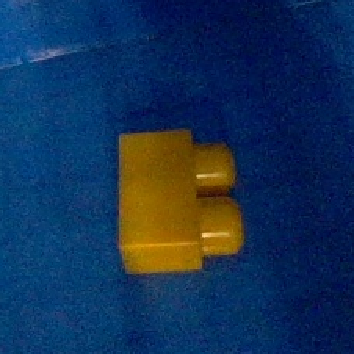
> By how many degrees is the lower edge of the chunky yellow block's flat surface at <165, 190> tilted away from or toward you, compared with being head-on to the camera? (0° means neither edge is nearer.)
Toward me by 29 deg
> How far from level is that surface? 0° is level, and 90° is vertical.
5 deg
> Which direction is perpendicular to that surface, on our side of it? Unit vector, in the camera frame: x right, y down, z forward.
x=0.00, y=-0.50, z=-0.86
